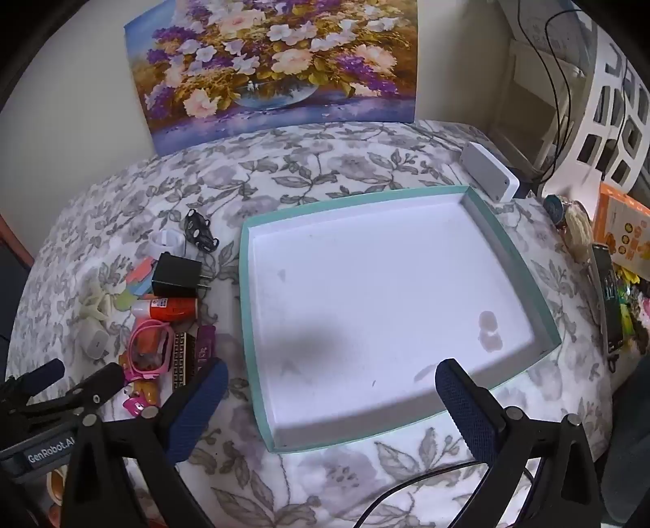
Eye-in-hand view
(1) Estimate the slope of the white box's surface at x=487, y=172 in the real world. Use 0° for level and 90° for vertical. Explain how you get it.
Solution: Normal (right, down, forward): x=-0.97, y=0.15, z=-0.19
Up: x=-0.06, y=-0.56, z=-0.83
Result: 82 deg
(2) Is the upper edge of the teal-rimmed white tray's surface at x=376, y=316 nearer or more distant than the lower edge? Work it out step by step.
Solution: Normal (right, down, forward): x=-0.06, y=-0.56, z=-0.83
Result: More distant
